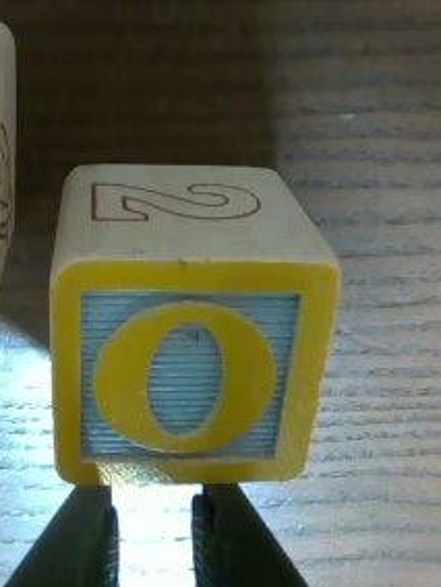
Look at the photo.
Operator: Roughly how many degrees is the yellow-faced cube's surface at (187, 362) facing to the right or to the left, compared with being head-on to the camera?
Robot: right by 6 degrees
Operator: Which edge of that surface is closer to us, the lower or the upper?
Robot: upper
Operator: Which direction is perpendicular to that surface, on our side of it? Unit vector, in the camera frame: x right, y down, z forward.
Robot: (0.14, 0.43, -0.89)
